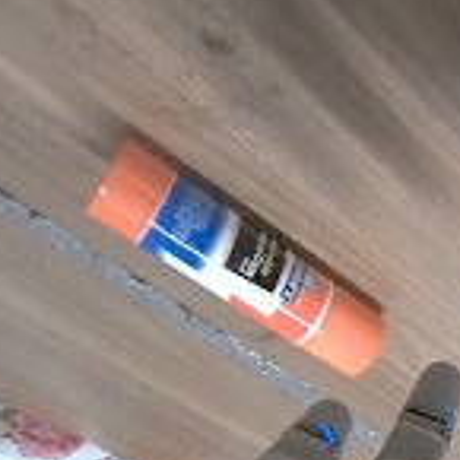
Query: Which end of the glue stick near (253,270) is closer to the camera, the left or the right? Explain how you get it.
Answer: Ends: left (109,169); right (376,356)
Axis, right to left (right, down, forward): [-0.82, -0.55, -0.13]
Result: Left.
